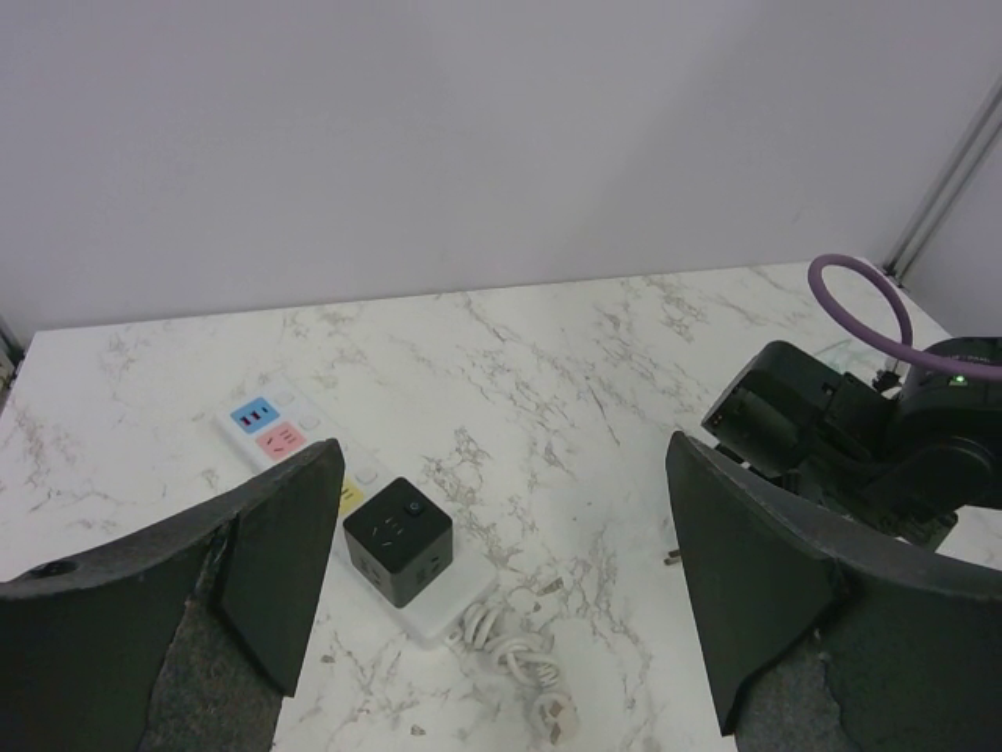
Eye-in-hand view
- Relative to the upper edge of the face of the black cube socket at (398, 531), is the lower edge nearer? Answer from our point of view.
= yes
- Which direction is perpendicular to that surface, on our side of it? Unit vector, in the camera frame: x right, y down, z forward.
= [0.09, -0.68, -0.73]
